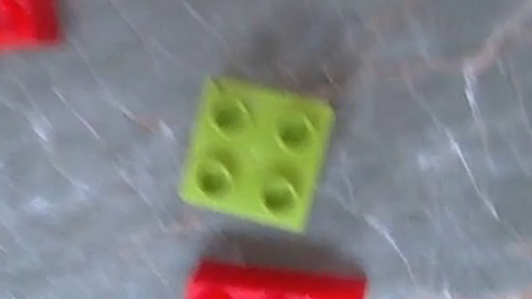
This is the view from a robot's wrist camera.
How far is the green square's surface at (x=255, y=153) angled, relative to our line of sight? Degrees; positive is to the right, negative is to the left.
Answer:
-5
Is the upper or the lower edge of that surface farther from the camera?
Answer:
lower
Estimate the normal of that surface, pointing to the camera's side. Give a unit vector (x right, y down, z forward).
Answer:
x=-0.07, y=0.14, z=-0.99
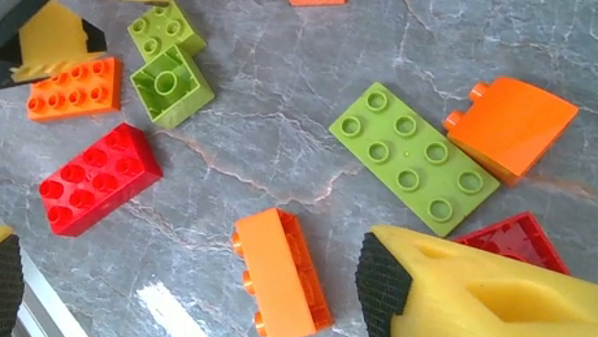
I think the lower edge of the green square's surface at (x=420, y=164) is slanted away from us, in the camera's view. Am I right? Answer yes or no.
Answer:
no
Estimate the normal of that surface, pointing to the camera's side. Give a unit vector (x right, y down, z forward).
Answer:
x=-0.27, y=-0.18, z=-0.95
